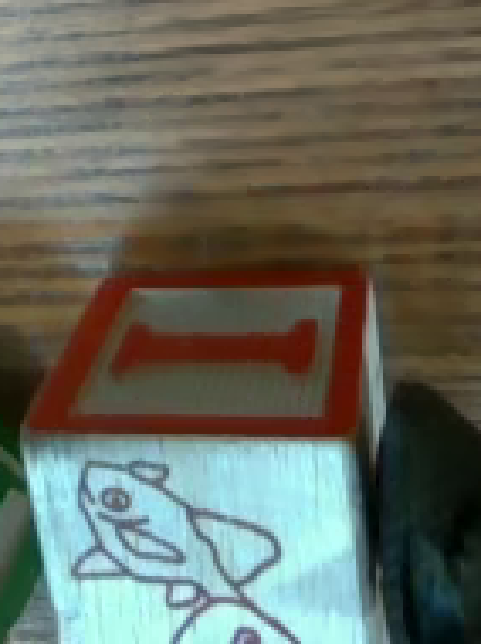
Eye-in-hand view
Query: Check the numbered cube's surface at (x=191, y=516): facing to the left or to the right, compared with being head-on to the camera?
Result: to the left
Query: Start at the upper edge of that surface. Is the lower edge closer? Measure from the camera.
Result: no
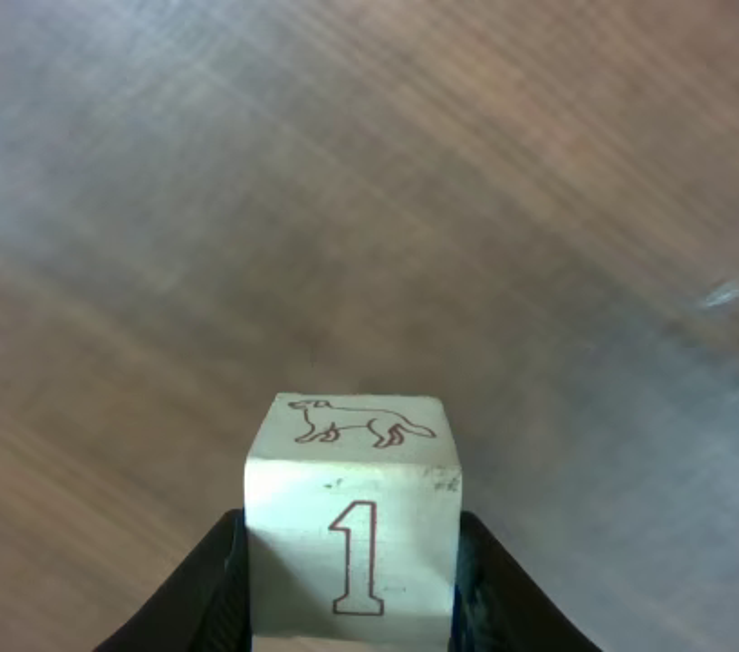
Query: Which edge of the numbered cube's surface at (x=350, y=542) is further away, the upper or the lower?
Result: the lower edge
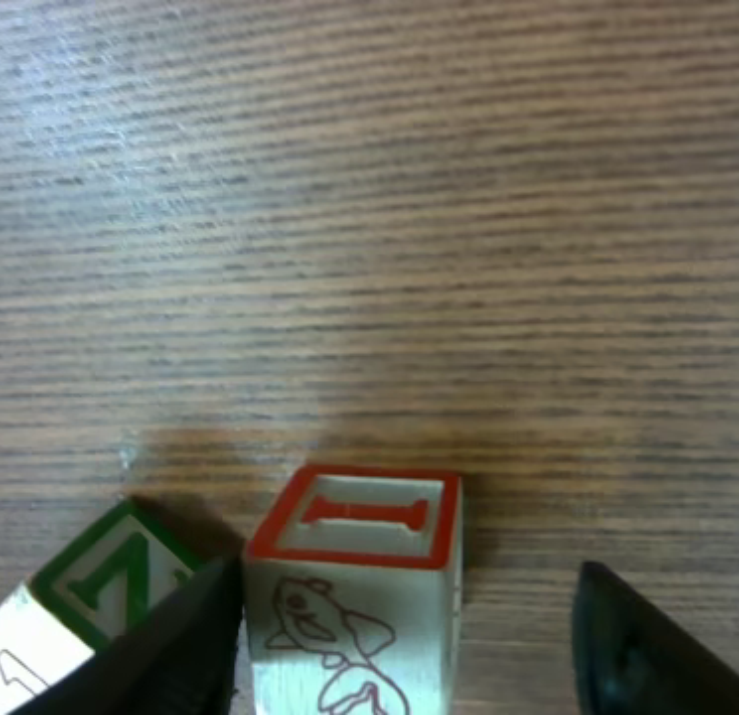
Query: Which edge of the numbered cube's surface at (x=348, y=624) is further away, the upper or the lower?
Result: the lower edge
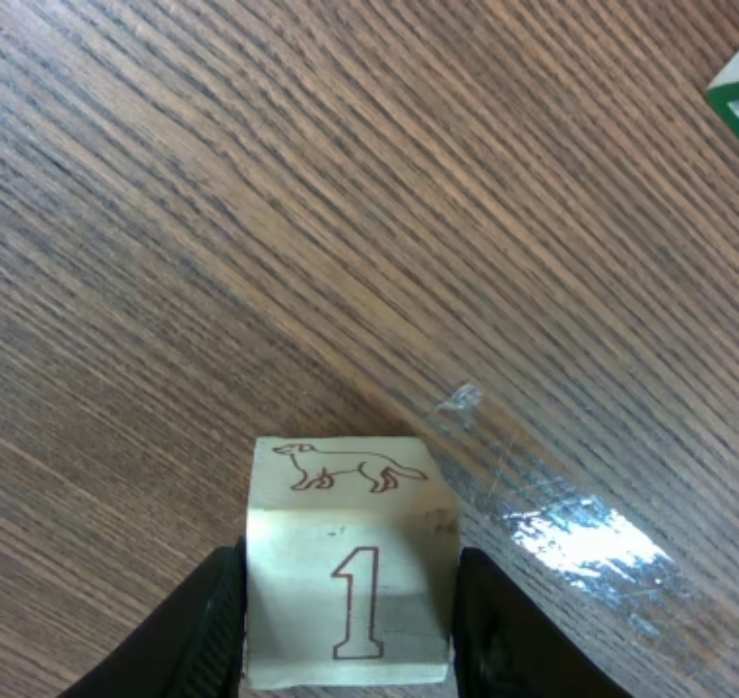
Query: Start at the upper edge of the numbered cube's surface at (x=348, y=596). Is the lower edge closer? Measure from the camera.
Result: no
